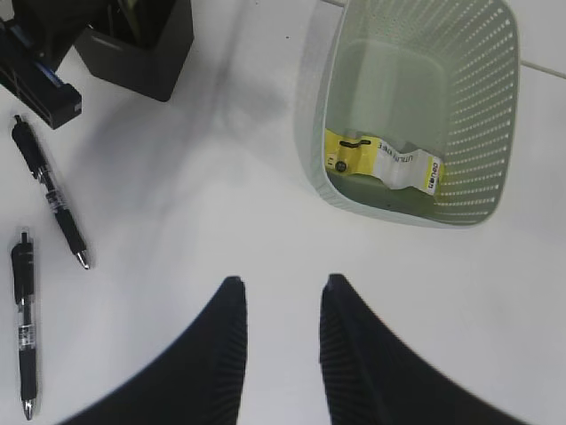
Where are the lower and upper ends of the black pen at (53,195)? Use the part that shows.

(88,268) and (15,116)

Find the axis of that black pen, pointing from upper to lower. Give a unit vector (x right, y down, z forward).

x=0.47, y=0.88, z=-0.05

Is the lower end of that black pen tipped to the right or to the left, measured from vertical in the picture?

to the right

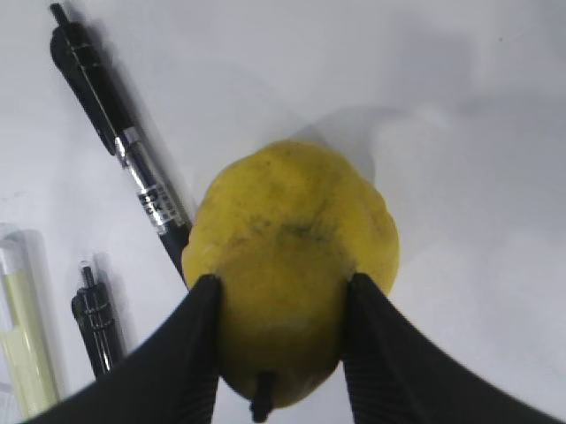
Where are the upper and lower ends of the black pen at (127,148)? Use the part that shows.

(48,5) and (194,268)

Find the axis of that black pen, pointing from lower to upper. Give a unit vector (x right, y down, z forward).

x=-0.44, y=-0.88, z=-0.18

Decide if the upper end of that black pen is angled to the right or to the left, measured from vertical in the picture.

to the left

